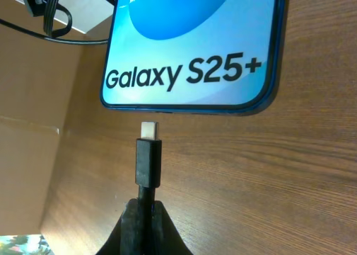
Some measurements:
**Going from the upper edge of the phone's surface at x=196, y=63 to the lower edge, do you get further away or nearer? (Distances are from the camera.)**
Nearer

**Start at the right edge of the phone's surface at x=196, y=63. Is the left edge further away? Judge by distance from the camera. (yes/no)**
Yes

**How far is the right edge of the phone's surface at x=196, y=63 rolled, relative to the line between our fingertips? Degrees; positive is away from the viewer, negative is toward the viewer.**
-39

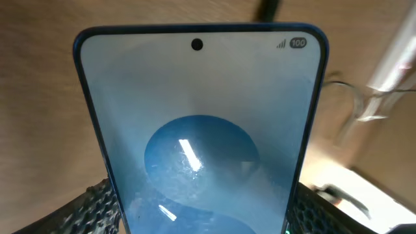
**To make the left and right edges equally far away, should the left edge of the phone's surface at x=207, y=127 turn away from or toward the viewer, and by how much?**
Turn it toward the viewer by 2°

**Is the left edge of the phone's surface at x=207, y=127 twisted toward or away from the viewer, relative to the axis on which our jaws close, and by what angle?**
Away by 1°

